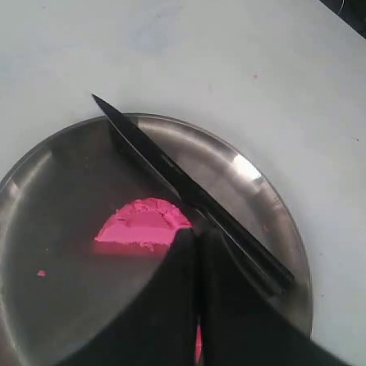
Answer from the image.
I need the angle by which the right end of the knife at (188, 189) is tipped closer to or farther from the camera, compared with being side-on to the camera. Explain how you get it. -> Ends: right (291, 285); left (90, 97)
Axis, left to right (right, down, forward): (0.73, 0.68, -0.07)
Result: closer by 3 deg
